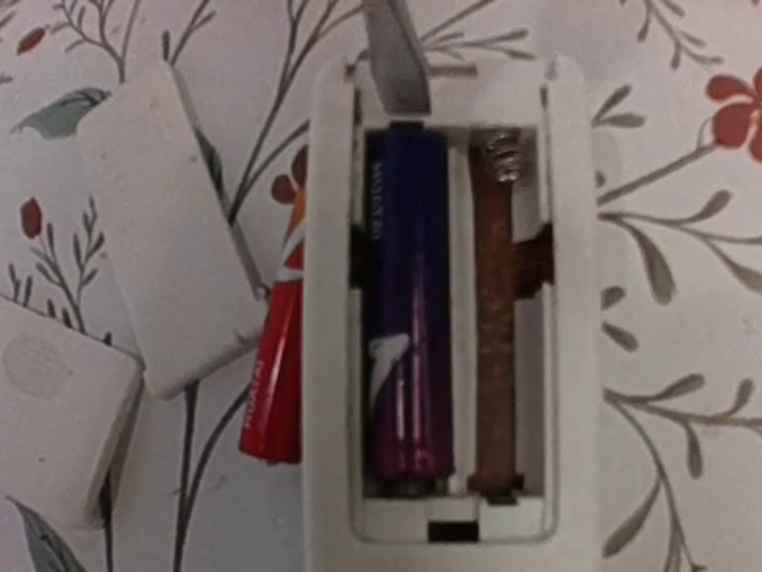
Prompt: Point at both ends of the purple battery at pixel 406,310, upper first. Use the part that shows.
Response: 406,127 and 409,493

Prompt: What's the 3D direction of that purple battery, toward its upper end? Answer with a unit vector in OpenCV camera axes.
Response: x=-0.01, y=-0.98, z=0.21

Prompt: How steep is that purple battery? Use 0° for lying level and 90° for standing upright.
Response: 0 deg.

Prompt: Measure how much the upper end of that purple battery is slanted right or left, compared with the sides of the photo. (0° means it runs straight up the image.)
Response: Left by 1 deg.

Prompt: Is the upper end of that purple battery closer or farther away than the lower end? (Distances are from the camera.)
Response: Farther away.

